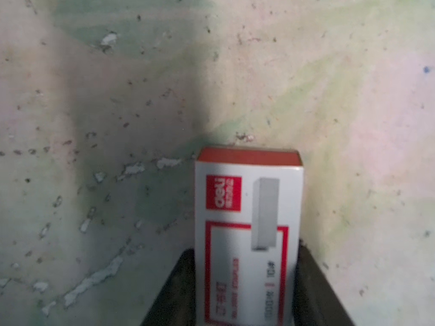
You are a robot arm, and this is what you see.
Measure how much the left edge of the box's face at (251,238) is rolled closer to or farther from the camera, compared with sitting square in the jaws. 3° farther from the camera
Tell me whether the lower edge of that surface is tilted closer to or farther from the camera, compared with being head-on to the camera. farther from the camera
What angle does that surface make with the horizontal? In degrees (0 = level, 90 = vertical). 4°
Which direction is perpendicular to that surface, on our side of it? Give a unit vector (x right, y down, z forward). (-0.12, 0.36, -0.93)
